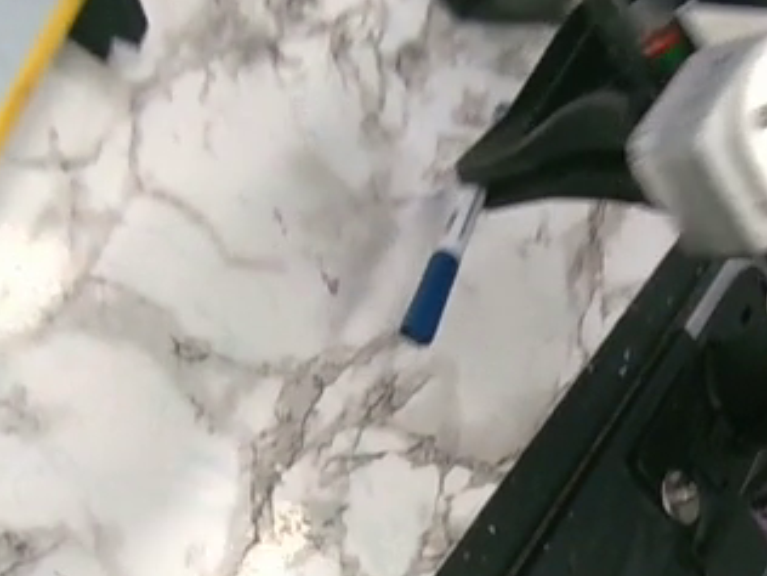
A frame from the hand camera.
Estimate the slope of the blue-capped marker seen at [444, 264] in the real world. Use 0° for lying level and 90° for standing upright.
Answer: 3°.
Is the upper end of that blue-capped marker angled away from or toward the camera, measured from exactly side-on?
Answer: Away.
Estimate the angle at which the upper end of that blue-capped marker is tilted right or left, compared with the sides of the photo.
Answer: 22° right.
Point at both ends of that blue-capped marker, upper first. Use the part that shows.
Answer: [476, 185] and [413, 341]
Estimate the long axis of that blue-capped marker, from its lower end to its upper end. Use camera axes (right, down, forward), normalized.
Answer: [0.32, -0.69, 0.65]
